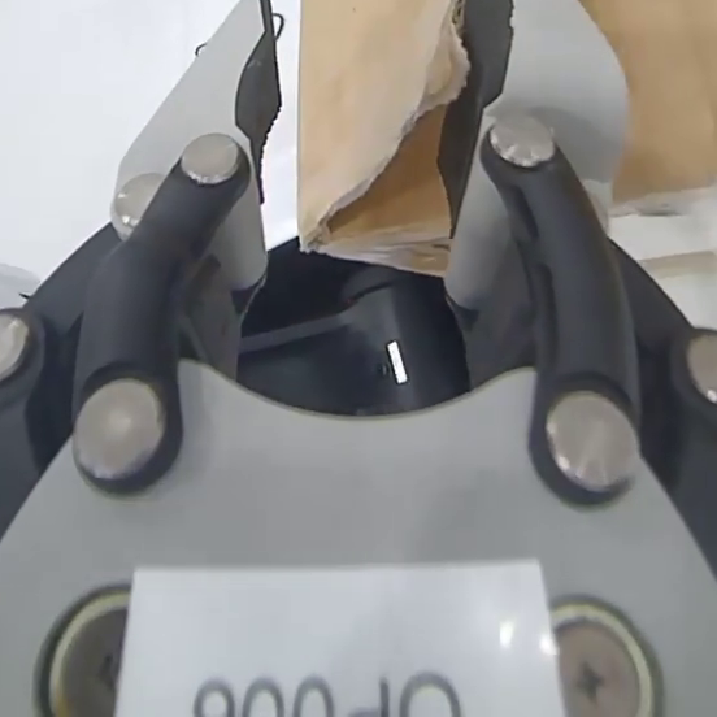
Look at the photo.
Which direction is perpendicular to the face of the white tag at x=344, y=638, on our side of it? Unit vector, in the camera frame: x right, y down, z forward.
x=-0.03, y=-0.30, z=-0.95
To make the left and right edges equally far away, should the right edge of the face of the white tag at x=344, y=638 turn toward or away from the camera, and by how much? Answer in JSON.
{"turn": "away", "degrees": 2}
